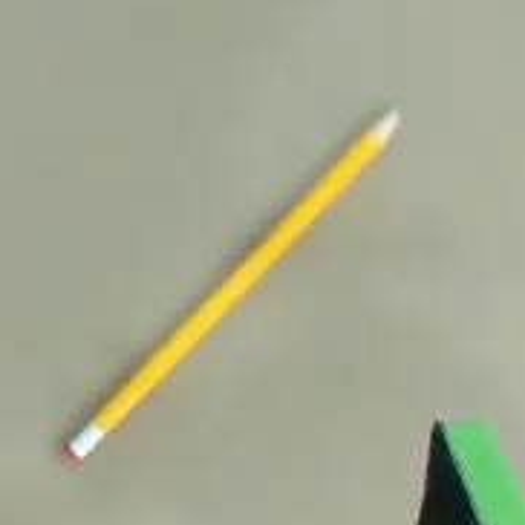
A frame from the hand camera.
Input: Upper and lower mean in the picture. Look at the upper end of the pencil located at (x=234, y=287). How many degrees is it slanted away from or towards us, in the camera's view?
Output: Towards us by 2°
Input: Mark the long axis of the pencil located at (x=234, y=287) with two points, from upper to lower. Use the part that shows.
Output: (x=398, y=113) and (x=65, y=457)
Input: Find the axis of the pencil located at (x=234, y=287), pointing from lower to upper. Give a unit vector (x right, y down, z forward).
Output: x=0.69, y=-0.72, z=0.01
